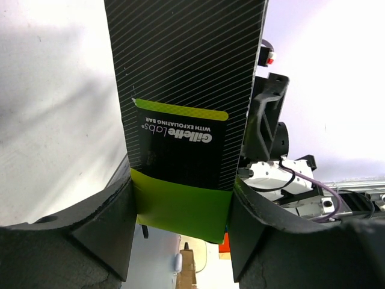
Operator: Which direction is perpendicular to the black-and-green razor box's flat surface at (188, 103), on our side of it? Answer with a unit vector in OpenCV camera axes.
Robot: [-0.21, 0.49, -0.85]
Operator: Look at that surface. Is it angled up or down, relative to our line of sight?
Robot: down
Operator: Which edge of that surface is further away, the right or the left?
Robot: left
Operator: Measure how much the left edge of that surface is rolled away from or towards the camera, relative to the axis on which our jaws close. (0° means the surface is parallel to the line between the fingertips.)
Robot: 11 degrees away
